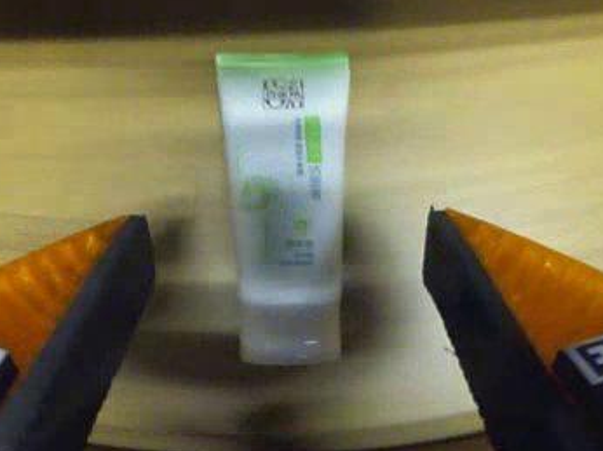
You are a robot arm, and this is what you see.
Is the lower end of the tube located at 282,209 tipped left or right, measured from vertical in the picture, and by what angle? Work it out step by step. Ends: lower 298,363; upper 268,51
Result: 5° right
